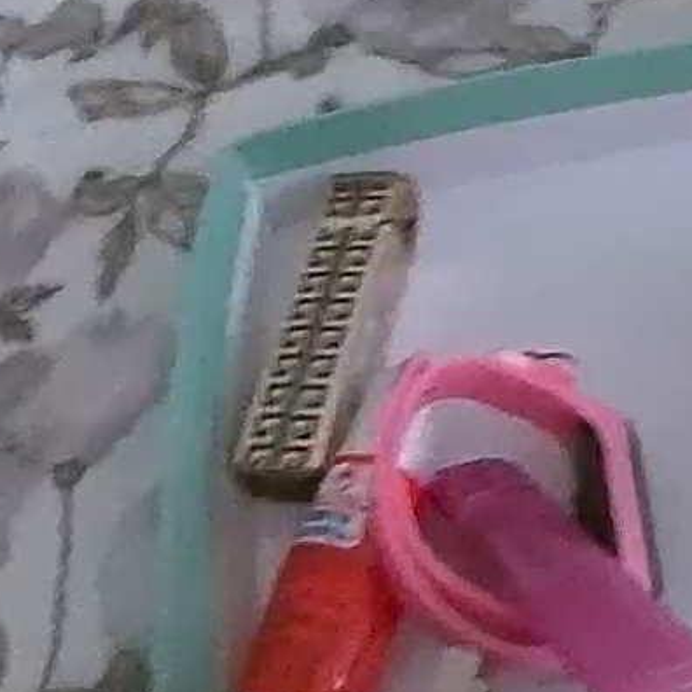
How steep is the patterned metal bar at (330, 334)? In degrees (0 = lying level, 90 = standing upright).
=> 1 deg.
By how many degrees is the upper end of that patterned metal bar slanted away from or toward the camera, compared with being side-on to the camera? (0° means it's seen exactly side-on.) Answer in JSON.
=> {"direction": "away", "degrees": 30}
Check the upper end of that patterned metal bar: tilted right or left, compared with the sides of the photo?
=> Right.
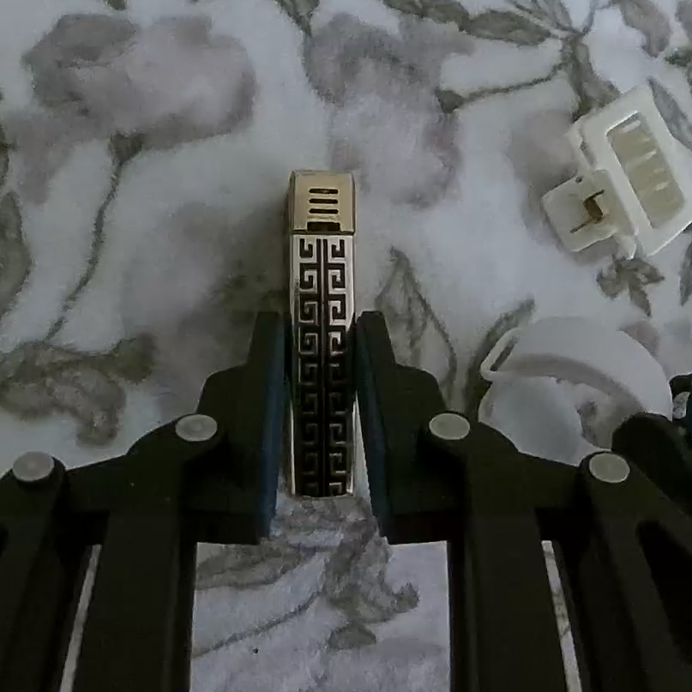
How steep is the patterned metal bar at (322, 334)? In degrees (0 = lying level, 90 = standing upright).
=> 2 deg.
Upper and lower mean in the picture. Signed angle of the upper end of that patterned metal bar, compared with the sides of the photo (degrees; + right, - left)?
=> -1
